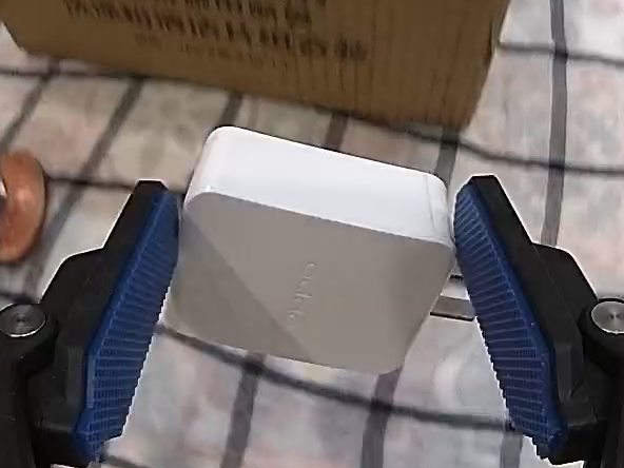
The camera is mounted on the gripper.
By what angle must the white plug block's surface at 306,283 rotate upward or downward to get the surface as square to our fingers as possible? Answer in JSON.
{"turn": "up", "degrees": 9}
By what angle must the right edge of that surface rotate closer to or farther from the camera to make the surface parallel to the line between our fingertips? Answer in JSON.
{"turn": "farther", "degrees": 4}
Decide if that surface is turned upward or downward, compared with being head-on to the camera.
down
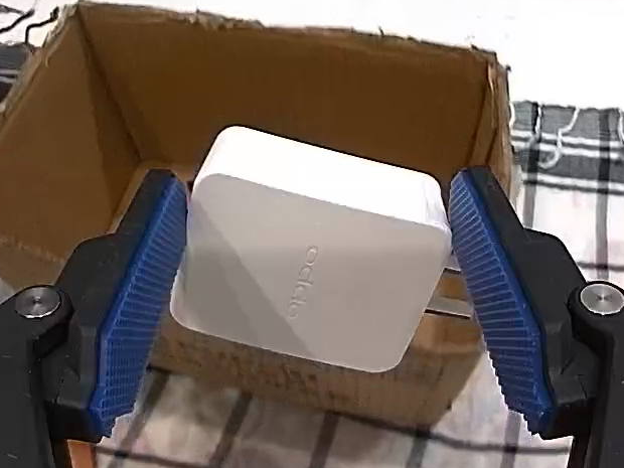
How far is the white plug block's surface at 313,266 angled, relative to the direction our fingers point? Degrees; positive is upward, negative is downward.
-1
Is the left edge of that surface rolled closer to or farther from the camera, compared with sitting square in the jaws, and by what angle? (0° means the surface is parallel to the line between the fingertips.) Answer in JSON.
{"direction": "farther", "degrees": 3}
